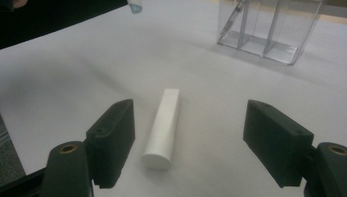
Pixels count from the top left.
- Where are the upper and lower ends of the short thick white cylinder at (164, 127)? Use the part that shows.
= (173, 88) and (155, 169)
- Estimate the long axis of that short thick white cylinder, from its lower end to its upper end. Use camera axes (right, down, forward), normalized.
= x=0.14, y=-0.67, z=0.73
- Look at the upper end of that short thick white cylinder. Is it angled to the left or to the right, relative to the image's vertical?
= right
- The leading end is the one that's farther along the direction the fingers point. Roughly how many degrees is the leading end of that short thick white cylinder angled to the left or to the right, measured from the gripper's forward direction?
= right by 9°
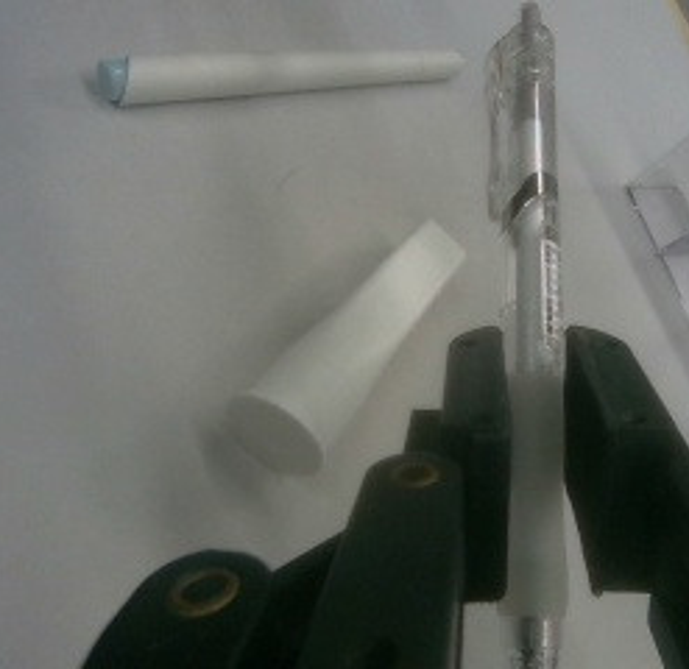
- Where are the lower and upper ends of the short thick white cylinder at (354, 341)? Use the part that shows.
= (256, 457) and (446, 232)
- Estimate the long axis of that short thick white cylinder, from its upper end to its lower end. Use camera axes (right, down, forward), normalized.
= x=-0.51, y=0.60, z=-0.62
